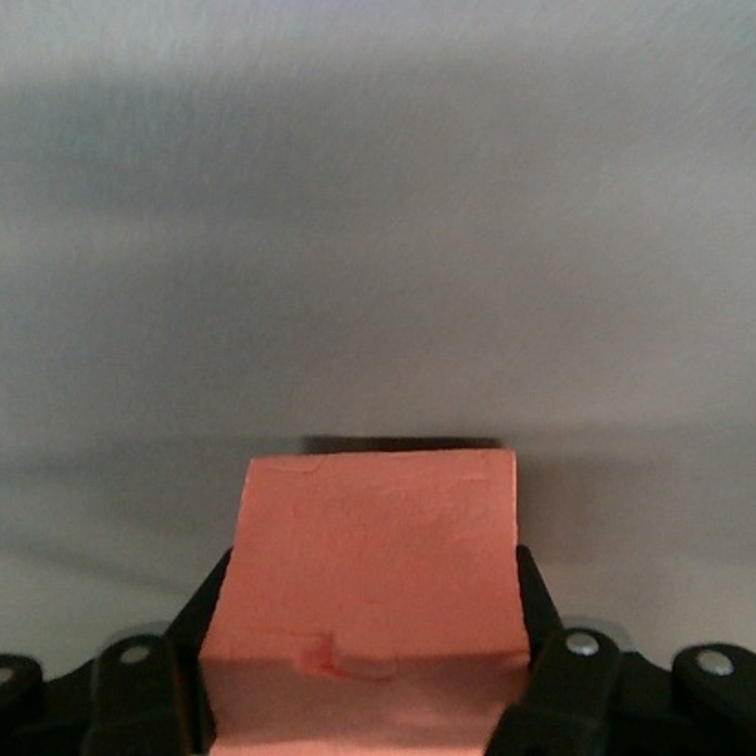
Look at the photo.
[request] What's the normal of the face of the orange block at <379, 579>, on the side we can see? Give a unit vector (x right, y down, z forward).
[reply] x=-0.02, y=-0.79, z=-0.61
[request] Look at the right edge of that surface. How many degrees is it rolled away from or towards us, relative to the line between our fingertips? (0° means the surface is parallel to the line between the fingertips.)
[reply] 1 degree away
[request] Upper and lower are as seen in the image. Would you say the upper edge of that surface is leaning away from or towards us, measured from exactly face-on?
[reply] Away
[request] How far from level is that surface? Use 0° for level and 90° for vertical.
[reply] 78 degrees
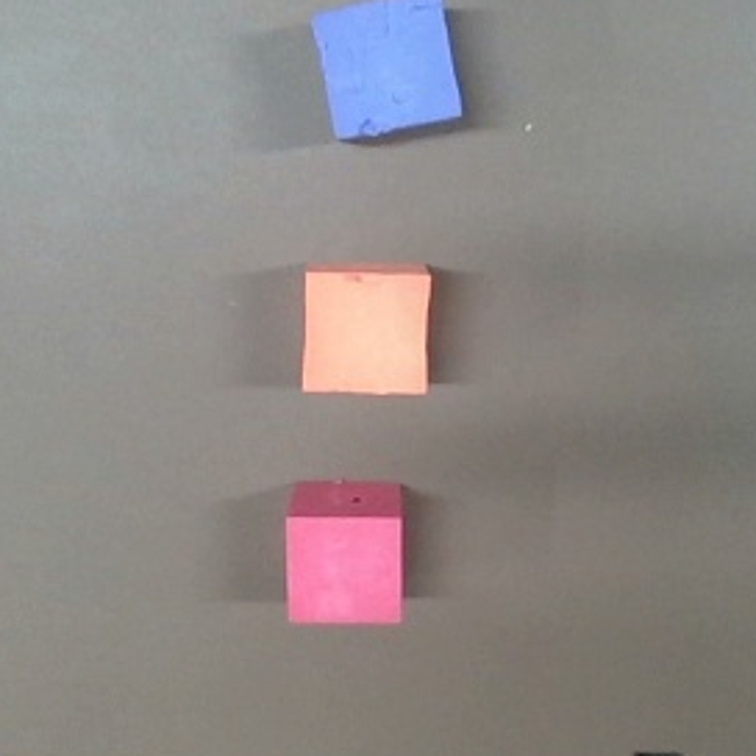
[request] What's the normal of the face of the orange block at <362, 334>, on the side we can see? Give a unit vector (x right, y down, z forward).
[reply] x=-0.01, y=0.20, z=-0.98
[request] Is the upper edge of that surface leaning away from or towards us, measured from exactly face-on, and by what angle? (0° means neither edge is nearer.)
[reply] 9 degrees towards
